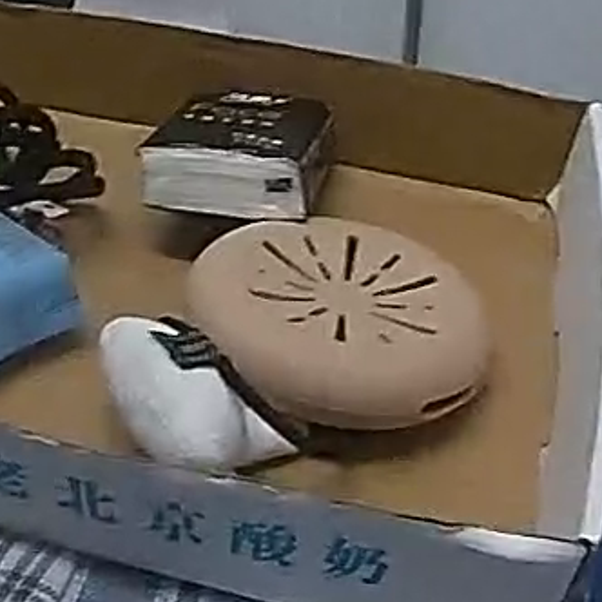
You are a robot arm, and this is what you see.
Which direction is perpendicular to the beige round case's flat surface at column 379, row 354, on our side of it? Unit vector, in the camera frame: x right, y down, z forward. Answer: x=0.19, y=-0.83, z=-0.53
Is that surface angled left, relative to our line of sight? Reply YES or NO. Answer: NO
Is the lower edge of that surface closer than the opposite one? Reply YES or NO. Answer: YES
